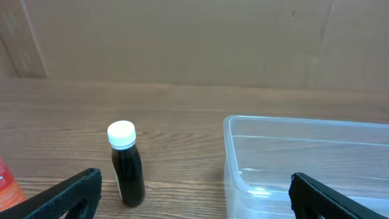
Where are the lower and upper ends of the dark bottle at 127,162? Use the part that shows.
134,206 and 120,121

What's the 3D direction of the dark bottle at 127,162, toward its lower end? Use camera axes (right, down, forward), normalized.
[0.01, 0.93, 0.36]

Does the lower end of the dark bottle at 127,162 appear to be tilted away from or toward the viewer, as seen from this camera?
away

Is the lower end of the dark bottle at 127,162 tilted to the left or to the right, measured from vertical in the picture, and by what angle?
9 degrees right

